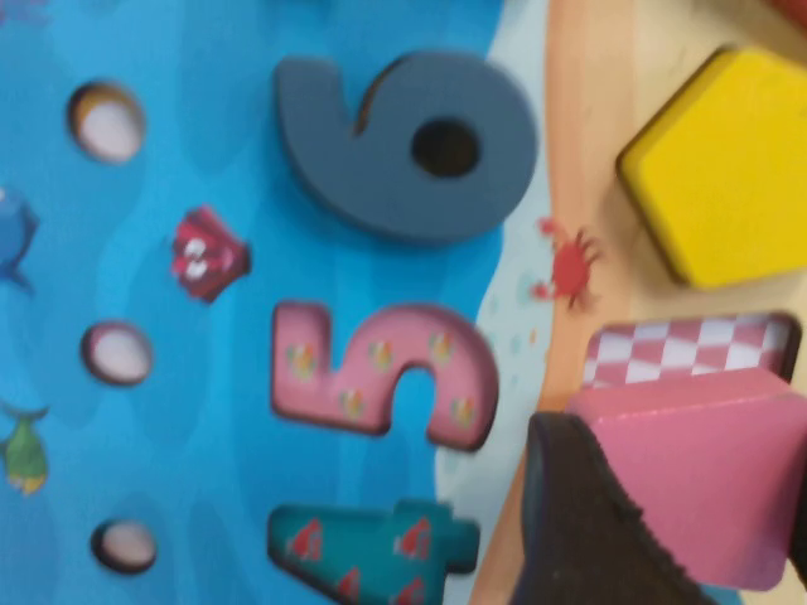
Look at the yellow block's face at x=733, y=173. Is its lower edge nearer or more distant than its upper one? more distant
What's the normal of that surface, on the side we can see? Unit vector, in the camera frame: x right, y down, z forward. x=-0.06, y=0.29, z=-0.96
